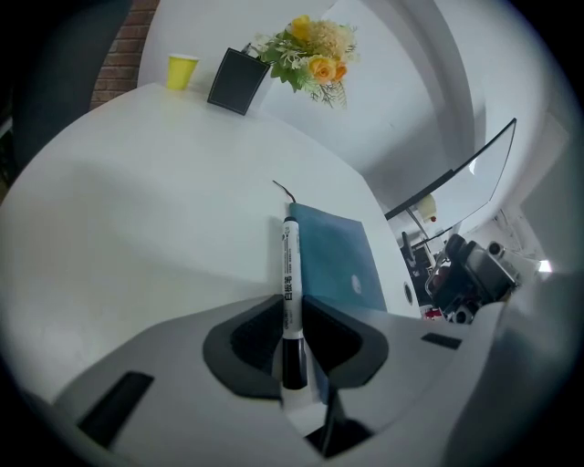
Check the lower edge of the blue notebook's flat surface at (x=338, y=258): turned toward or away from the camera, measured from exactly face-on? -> toward
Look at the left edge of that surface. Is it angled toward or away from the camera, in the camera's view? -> toward
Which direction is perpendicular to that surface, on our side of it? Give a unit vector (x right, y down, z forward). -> [0.52, -0.44, -0.73]
